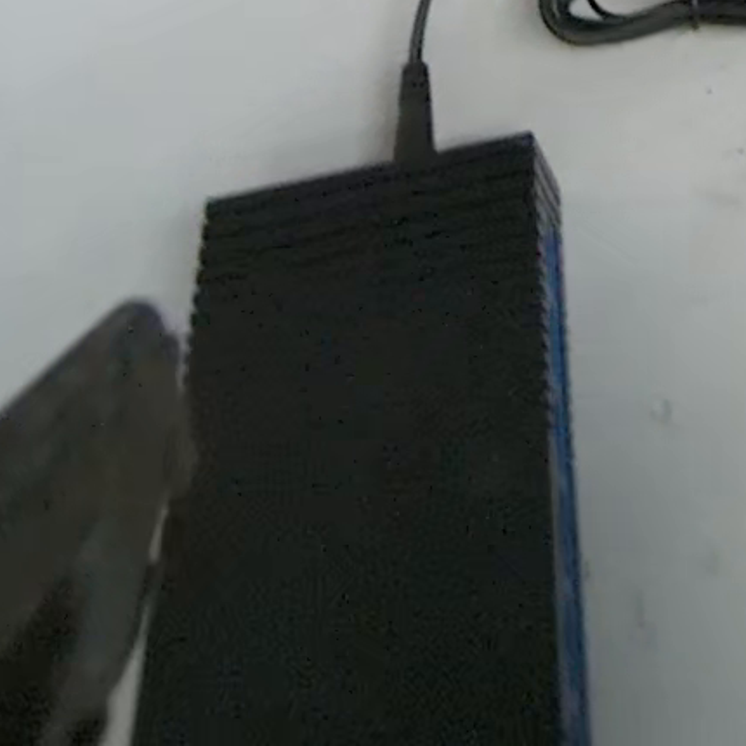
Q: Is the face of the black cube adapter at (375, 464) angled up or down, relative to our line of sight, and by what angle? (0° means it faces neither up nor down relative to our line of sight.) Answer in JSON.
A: {"direction": "up", "degrees": 17}
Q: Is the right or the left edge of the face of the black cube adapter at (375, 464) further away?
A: Left.
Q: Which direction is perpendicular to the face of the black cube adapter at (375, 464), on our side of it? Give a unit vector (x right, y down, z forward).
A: (-0.28, -0.33, -0.90)
